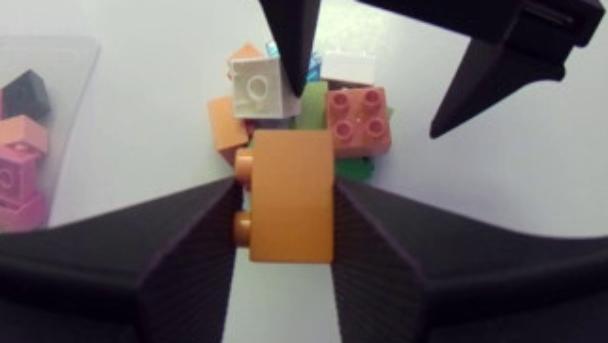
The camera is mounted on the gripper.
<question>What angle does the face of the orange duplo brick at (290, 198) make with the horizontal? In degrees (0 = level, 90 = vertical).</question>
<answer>7°.</answer>
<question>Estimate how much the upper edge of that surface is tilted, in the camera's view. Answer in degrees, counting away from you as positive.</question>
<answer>6</answer>
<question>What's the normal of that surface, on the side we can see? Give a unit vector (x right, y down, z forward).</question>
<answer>(0.02, -0.17, -0.98)</answer>
